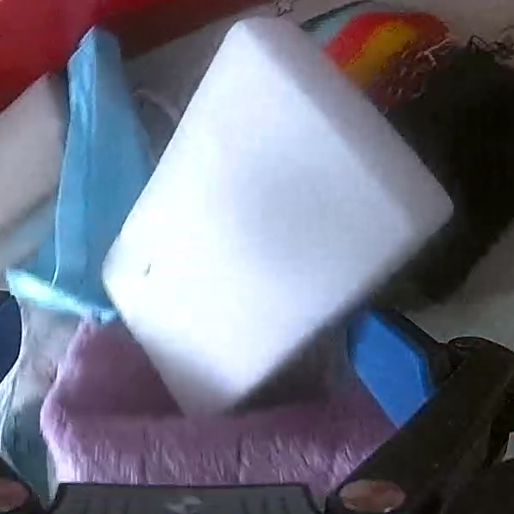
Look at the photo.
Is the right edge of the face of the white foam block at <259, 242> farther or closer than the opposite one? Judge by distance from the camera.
Closer.
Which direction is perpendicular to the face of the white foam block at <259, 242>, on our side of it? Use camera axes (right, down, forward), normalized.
[-0.62, 0.28, -0.73]
